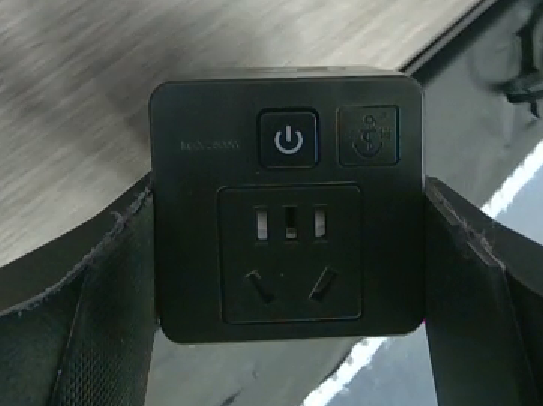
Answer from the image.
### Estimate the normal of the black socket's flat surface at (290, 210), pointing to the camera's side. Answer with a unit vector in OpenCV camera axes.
x=0.01, y=0.21, z=-0.98

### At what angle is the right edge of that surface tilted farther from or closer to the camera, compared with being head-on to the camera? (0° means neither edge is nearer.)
2 degrees farther

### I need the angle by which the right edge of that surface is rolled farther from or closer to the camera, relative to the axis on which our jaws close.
3 degrees farther

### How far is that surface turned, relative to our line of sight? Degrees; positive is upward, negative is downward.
-13

